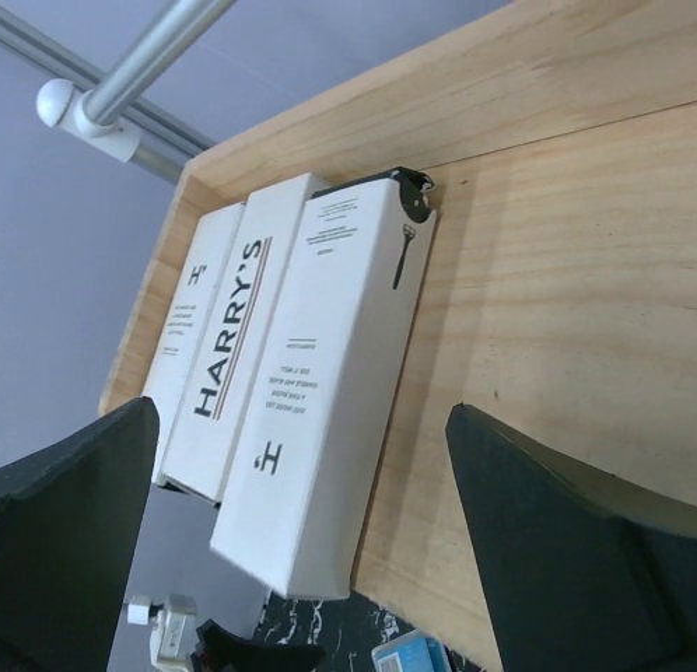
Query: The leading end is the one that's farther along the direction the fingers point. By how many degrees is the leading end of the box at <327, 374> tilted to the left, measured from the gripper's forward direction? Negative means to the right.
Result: -18
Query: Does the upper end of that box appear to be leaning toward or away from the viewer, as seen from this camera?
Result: Away
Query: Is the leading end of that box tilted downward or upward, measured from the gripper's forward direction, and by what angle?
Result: 30 degrees up
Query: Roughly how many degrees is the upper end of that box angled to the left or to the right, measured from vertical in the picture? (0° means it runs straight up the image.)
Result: 15 degrees right
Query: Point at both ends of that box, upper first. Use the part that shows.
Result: <384, 163> and <268, 591>
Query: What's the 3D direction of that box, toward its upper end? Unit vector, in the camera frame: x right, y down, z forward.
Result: [0.25, -0.95, 0.20]
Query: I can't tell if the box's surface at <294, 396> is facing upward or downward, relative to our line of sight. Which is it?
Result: Up
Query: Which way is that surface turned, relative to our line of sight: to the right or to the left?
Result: Left
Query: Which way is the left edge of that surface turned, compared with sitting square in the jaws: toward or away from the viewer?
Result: Away
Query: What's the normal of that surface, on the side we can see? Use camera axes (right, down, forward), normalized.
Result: [-0.69, -0.31, -0.65]
